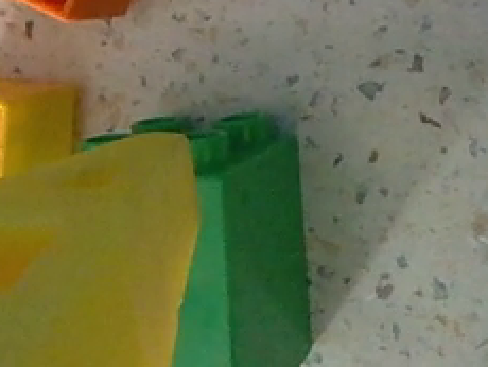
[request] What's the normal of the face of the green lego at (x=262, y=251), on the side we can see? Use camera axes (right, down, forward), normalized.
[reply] (0.91, 0.00, -0.42)
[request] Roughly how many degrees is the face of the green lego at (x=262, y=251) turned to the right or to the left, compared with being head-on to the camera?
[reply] 66° right
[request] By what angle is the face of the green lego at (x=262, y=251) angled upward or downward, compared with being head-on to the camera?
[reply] 3° down
